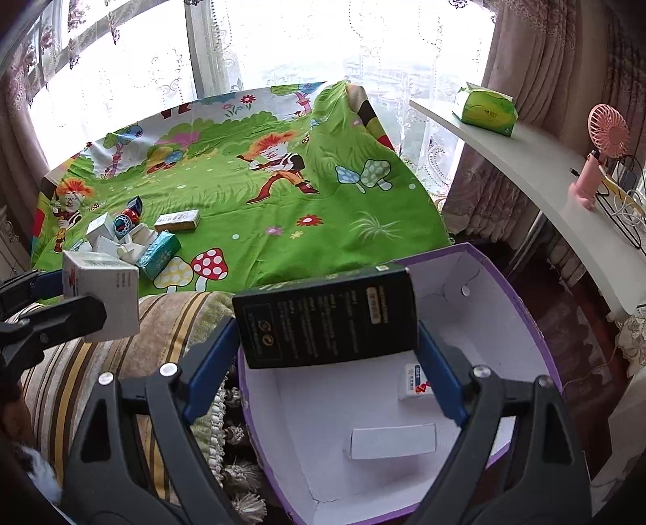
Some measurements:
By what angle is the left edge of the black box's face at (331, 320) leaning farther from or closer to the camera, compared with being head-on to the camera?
farther by 4 degrees
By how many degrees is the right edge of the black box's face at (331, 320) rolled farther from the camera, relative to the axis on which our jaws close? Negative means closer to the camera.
-5
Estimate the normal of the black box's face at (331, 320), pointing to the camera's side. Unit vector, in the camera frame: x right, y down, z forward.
(-0.10, -0.02, -1.00)
